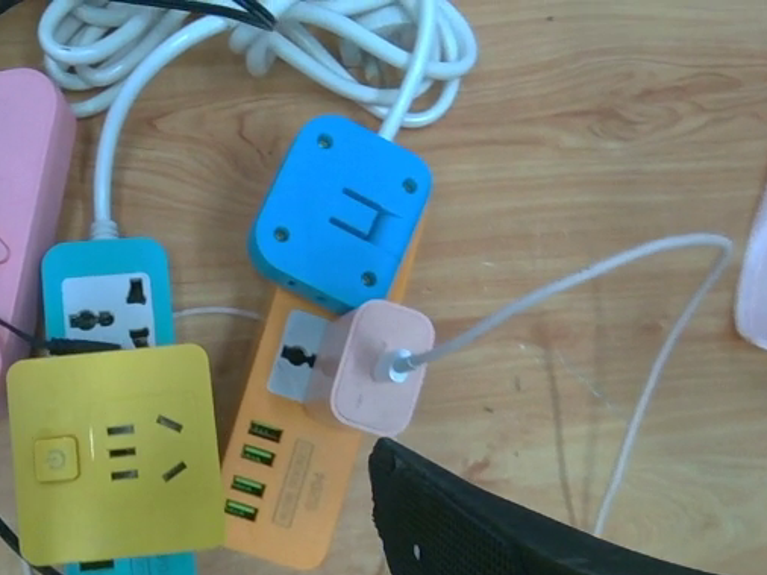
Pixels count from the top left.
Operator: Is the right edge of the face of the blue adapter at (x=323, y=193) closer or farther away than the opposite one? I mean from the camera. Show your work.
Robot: Normal (right, down, forward): (0.40, -0.21, -0.89)
Result: farther away
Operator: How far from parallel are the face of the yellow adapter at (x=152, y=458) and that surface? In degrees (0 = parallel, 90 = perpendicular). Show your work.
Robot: Normal (right, down, forward): (0.29, -0.21, -0.93)
Other normal: (0.40, -0.21, -0.89)
Result: 7 degrees
